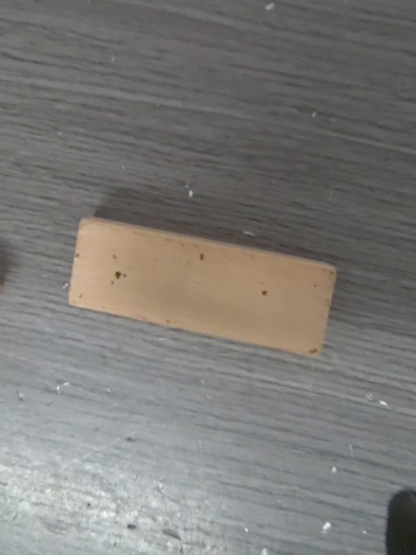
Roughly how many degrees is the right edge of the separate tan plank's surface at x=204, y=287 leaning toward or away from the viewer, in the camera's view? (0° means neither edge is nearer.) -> Toward the viewer by 2 deg.
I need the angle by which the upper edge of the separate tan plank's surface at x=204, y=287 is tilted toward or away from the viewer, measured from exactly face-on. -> Toward the viewer by 10 deg.
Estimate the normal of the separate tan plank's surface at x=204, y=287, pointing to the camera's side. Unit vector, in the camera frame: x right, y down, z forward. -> [-0.03, 0.16, -0.99]
